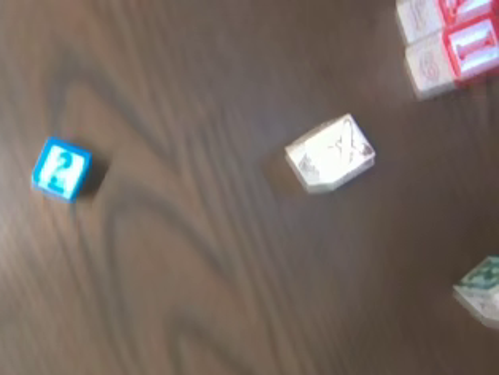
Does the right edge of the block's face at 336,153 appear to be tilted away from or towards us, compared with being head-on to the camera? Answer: away from us
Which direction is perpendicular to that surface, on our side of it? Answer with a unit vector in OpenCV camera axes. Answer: x=0.29, y=-0.12, z=-0.95
